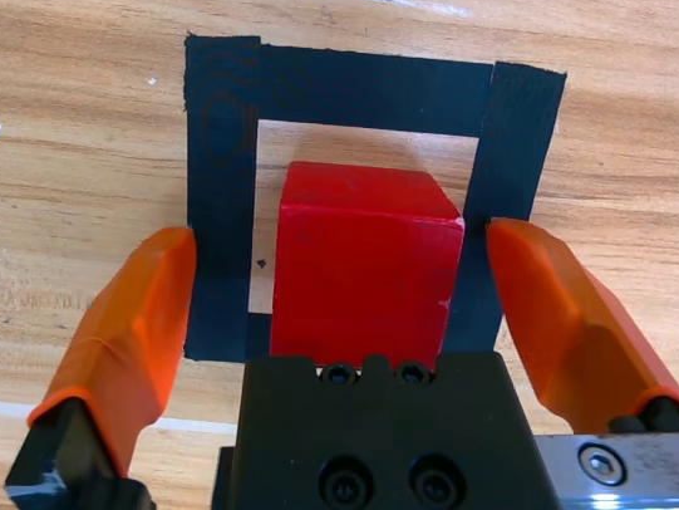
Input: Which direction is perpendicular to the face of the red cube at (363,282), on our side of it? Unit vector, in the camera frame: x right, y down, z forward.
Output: (-0.07, 0.43, -0.90)
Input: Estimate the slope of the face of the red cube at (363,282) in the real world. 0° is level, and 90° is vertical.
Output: 6°.
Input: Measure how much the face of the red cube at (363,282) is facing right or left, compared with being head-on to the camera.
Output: Left by 2°.
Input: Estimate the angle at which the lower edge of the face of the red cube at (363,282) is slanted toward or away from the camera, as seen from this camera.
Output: Away from the camera by 28°.
